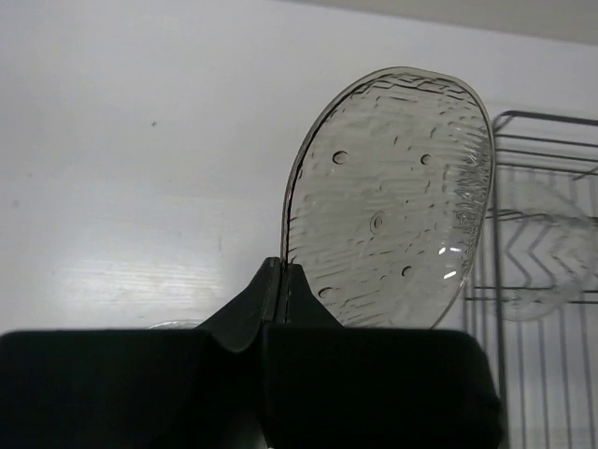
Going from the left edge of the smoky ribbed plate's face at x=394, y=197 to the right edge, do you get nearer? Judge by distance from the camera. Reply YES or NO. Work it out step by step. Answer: Normal (right, down, forward): x=0.44, y=0.24, z=-0.86
Result: NO
